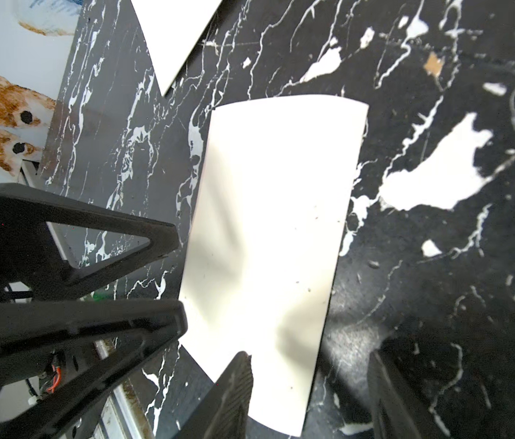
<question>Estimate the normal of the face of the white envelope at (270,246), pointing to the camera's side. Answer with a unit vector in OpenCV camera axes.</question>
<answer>x=-0.67, y=-0.09, z=-0.74</answer>
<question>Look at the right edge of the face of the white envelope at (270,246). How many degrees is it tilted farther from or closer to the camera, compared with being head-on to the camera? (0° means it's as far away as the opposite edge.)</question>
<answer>39 degrees closer to the camera</answer>
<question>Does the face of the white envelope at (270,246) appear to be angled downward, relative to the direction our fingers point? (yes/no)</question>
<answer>No</answer>
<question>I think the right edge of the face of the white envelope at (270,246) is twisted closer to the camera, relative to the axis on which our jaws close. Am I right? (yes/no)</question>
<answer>Yes</answer>
